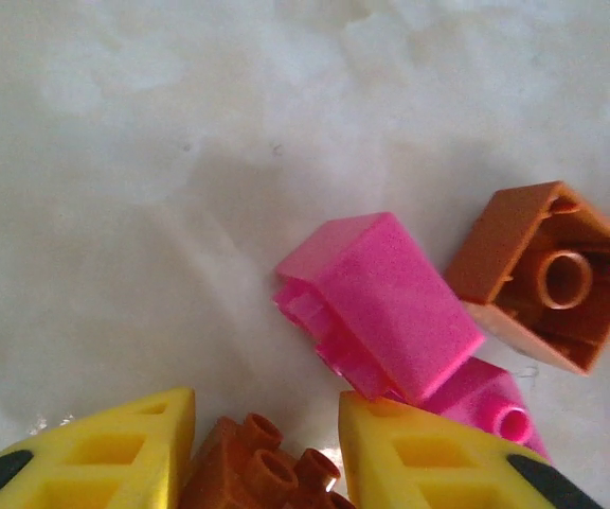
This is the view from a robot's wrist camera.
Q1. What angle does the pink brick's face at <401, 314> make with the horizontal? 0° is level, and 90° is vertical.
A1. 6 degrees

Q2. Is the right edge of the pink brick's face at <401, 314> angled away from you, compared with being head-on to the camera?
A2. yes

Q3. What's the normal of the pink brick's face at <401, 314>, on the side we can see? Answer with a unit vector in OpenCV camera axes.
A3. (0.20, -0.05, -0.98)

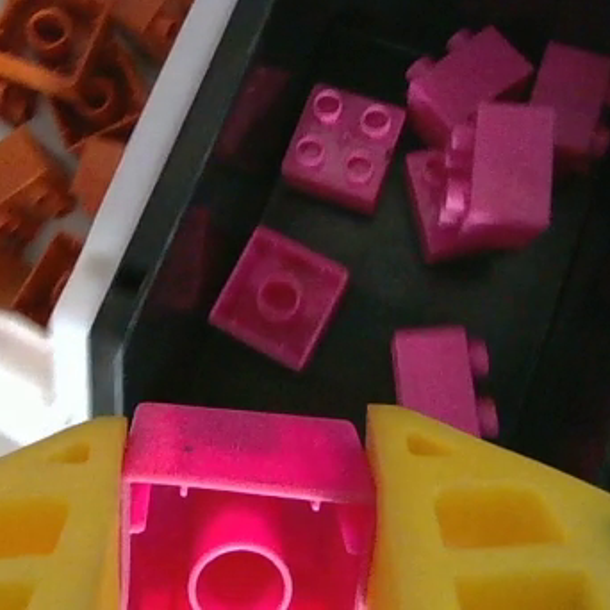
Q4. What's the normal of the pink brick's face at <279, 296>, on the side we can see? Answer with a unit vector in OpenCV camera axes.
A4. (-0.05, -0.06, -1.00)

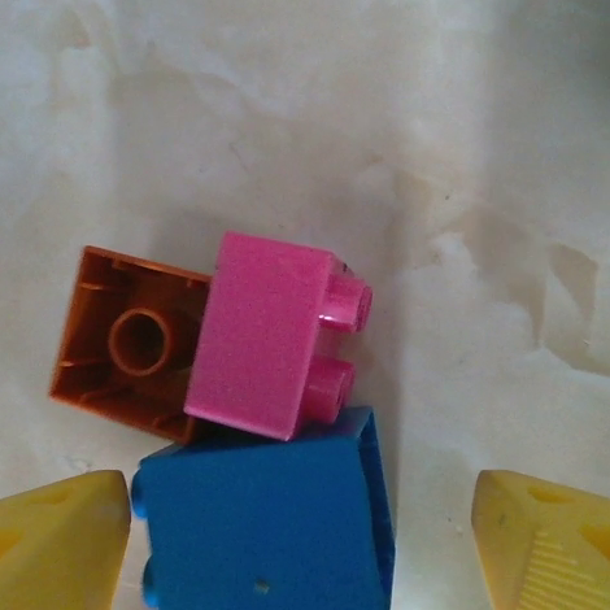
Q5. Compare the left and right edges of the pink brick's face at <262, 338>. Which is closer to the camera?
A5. right

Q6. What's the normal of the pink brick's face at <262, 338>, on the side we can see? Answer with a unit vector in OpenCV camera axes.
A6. (-0.21, -0.03, -0.98)

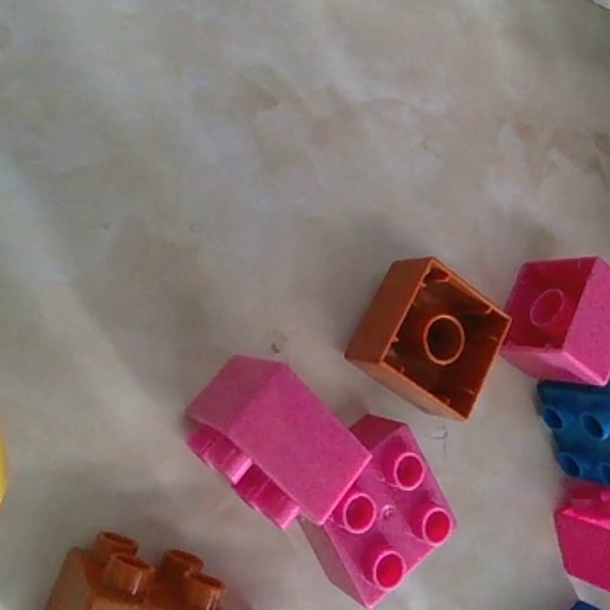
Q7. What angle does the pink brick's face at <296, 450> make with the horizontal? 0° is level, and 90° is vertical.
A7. 3 degrees

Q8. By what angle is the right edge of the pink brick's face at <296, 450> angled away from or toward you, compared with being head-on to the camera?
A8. away by 22 degrees

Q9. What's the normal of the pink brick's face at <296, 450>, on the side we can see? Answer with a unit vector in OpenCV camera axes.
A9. (0.37, 0.00, -0.93)

